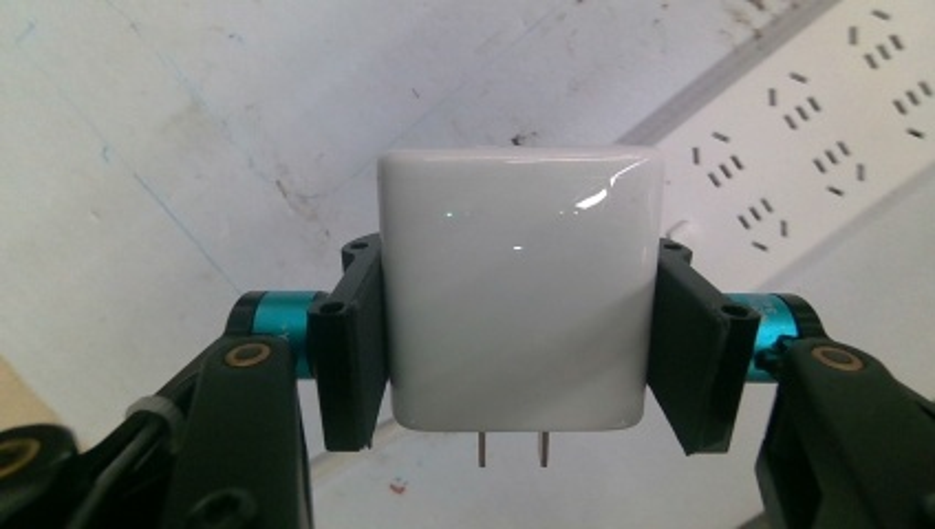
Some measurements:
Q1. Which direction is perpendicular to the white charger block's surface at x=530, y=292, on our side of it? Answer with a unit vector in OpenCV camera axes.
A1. (-0.02, 0.23, -0.97)

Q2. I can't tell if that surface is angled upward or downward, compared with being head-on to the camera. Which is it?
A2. down

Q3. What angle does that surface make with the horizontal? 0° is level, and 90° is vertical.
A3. 5°

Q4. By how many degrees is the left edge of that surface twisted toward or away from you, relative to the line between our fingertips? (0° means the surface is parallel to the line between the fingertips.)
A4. away by 1°

